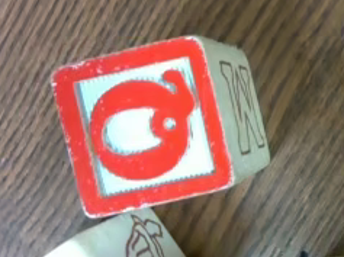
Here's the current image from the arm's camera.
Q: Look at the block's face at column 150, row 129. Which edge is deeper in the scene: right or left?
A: Left.
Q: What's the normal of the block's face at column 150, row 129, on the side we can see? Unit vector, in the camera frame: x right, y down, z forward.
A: (-0.40, 0.07, -0.91)
